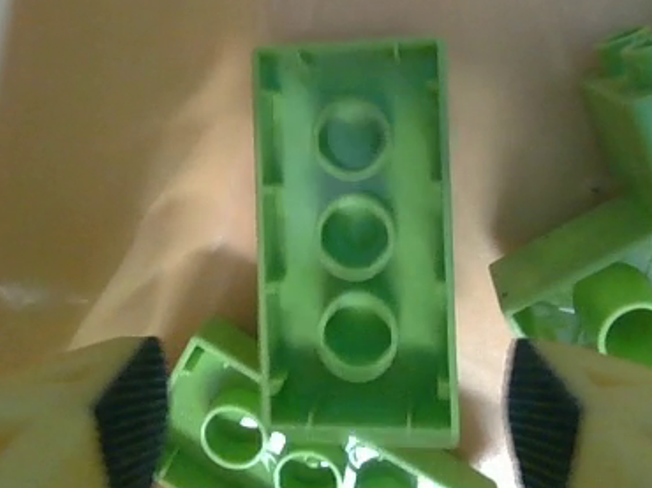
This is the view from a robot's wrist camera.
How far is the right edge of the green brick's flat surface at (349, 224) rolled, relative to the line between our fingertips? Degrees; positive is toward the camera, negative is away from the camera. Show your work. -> Normal (right, down, forward): (-0.14, 0.21, -0.97)
Line between the fingertips: (1.00, 0.00, -0.02)
Result: 7
